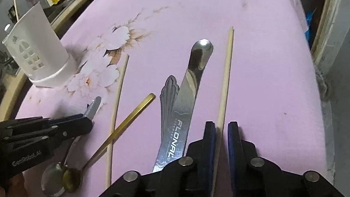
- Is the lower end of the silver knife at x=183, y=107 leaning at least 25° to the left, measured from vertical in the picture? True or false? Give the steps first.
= Ends: lower x=164, y=175; upper x=205, y=39
Result: false
